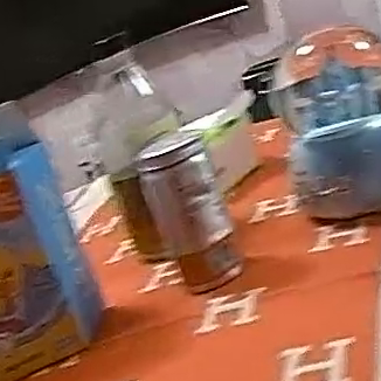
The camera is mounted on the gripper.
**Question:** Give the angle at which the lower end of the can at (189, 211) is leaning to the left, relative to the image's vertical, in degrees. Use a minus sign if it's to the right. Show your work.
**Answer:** Ends: lower (216, 287); upper (164, 135)
Result: -19

